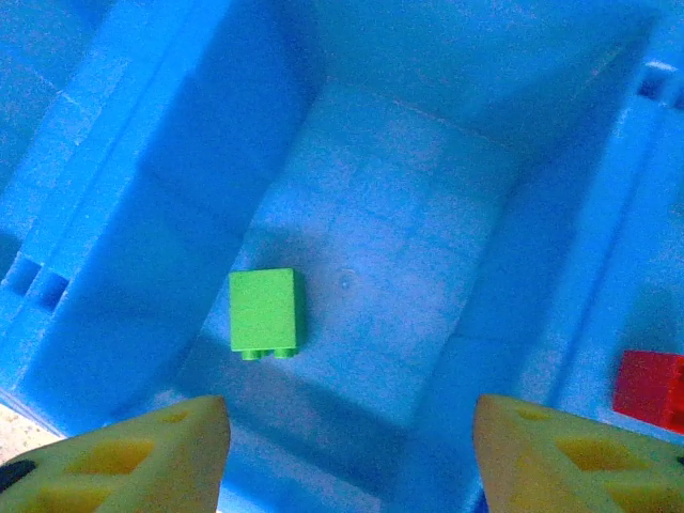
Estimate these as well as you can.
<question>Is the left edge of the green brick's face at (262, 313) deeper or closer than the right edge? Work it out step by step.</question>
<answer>Normal (right, down, forward): [-0.08, -0.14, -0.99]
Result: Deeper.</answer>
